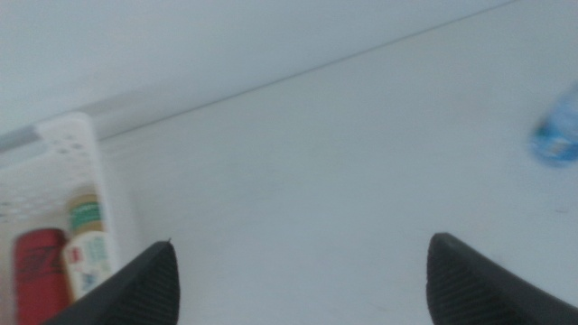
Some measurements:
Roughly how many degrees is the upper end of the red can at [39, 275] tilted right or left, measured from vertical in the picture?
4 degrees left.
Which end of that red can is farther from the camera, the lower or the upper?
Upper.
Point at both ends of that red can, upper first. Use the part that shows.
[36, 229] and [42, 323]
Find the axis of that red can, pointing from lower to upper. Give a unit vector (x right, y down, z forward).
[-0.44, -0.63, 0.65]
